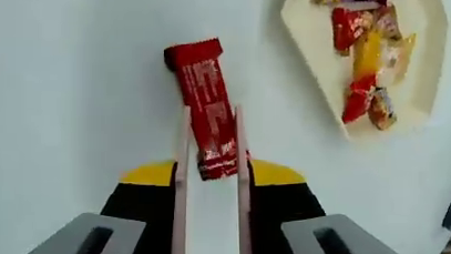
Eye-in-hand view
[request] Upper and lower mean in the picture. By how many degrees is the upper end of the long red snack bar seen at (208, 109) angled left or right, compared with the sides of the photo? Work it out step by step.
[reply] Ends: upper (193, 41); lower (225, 176)
Result: 13 deg left.
